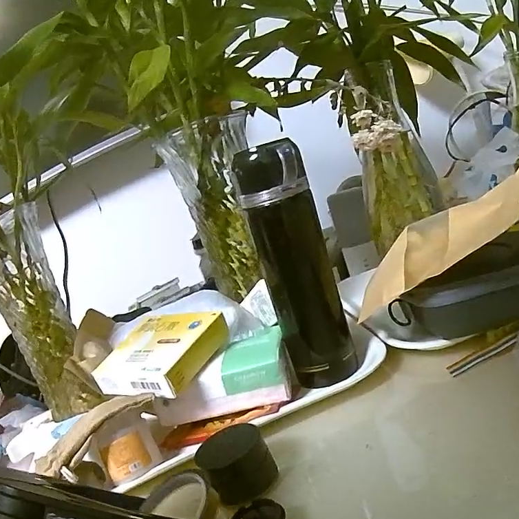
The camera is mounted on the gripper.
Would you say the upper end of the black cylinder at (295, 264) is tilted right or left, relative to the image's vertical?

Left

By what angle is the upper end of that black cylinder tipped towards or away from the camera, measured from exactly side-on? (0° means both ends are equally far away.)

15 degrees towards

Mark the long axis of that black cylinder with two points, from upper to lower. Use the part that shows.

(265, 143) and (327, 385)

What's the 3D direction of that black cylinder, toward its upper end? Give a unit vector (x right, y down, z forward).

(-0.28, -0.93, -0.22)

